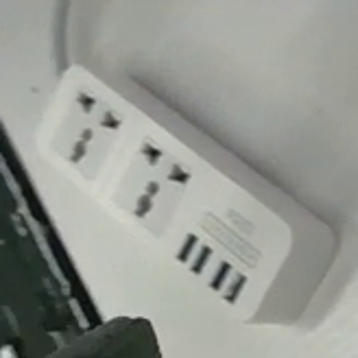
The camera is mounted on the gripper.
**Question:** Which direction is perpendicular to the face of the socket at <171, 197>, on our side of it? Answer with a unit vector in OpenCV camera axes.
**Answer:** x=-0.65, y=-0.13, z=-0.75

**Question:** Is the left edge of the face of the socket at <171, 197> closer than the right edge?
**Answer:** No

